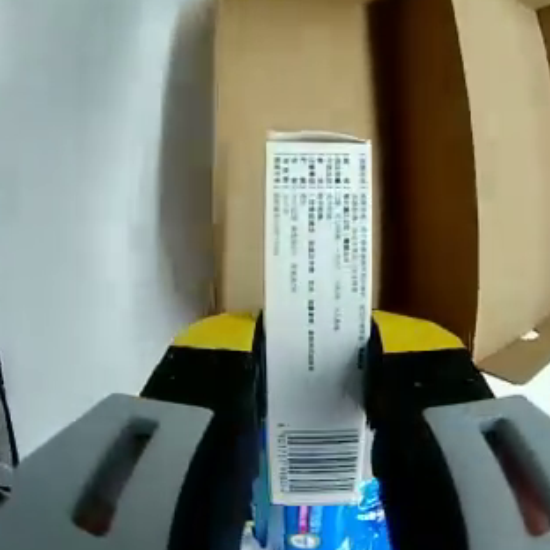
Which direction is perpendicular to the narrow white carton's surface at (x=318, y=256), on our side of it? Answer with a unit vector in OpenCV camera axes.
x=0.00, y=0.24, z=-0.97
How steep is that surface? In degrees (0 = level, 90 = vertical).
13 deg.
